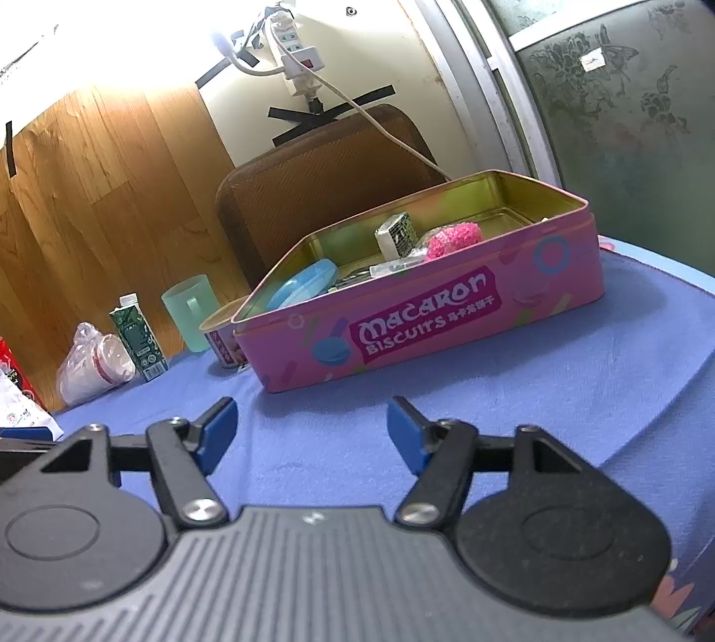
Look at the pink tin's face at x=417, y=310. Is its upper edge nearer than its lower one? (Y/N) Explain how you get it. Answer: Normal (right, down, forward): [-0.09, 0.48, -0.88]
Result: Y
